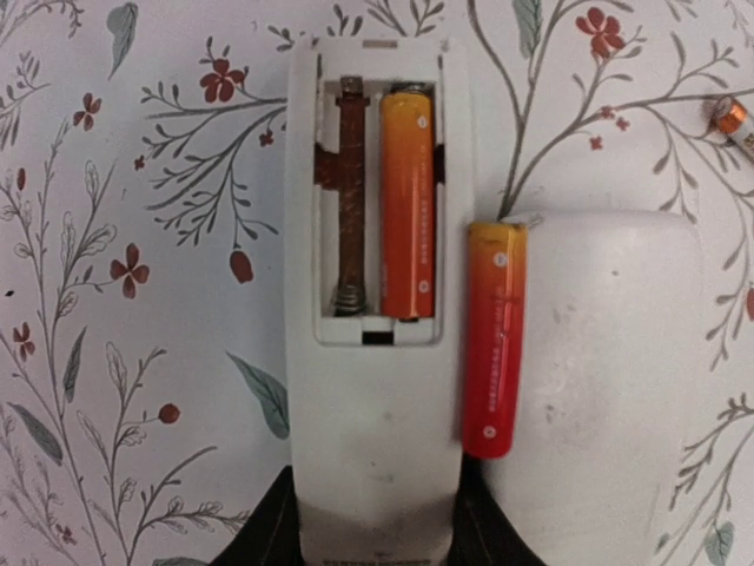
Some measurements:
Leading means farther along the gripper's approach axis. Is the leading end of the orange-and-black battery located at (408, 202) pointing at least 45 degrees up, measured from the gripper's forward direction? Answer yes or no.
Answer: yes
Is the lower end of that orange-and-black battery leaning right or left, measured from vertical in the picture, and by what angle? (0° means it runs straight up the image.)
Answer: 0 degrees
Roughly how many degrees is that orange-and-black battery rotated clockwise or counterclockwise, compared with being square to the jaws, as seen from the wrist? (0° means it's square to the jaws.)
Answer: clockwise by 1 degree
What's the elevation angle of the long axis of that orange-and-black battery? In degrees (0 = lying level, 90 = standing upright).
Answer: 0 degrees
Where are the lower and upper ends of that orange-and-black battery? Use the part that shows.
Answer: (407, 319) and (408, 85)
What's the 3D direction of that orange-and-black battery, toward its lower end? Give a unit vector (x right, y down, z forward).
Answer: [-0.01, 1.00, 0.08]
